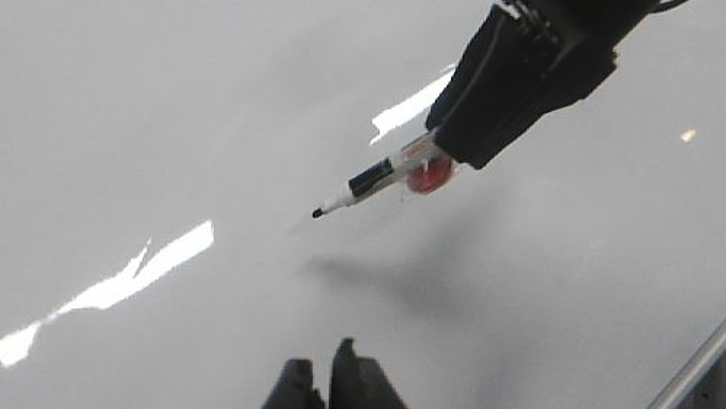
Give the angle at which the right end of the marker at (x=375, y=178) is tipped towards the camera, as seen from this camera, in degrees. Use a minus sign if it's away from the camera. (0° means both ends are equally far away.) 17
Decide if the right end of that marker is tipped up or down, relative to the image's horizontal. Up
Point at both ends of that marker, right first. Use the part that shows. (x=440, y=140) and (x=312, y=216)
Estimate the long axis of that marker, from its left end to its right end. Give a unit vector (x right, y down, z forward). x=0.82, y=-0.48, z=-0.32
